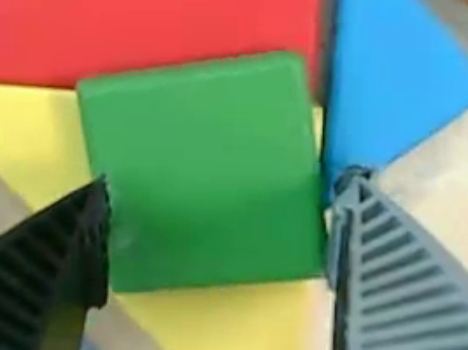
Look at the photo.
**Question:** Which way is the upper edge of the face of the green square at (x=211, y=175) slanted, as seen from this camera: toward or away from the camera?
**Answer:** Toward the camera.

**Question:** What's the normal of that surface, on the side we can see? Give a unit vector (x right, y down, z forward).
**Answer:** [-0.06, 0.35, -0.94]

